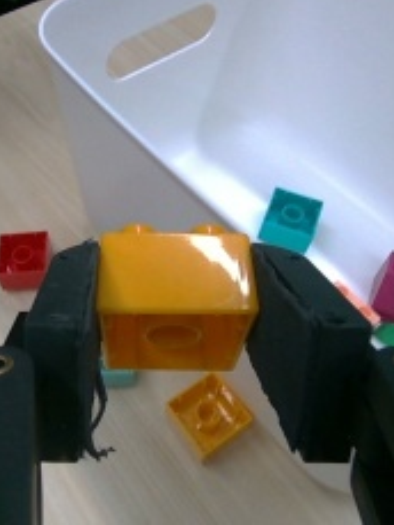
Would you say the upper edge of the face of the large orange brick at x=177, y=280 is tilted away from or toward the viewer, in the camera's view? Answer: Away.
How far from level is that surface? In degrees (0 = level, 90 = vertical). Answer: 3°.
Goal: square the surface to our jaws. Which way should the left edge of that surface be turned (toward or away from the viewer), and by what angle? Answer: Turn it toward the viewer by 1°.
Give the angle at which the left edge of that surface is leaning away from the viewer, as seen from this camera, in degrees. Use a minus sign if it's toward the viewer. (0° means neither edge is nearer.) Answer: -4
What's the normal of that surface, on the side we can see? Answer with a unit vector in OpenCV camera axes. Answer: x=0.10, y=-0.56, z=-0.82
